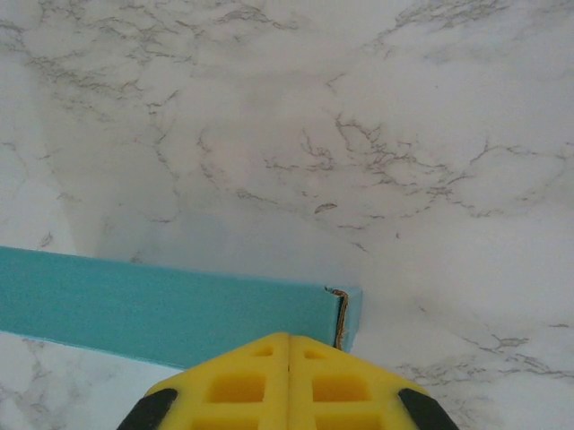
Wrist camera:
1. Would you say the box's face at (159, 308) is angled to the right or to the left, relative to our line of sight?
left
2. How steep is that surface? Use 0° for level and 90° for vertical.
7 degrees
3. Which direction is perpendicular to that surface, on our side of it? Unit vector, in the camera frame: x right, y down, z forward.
x=-0.25, y=-0.27, z=-0.93
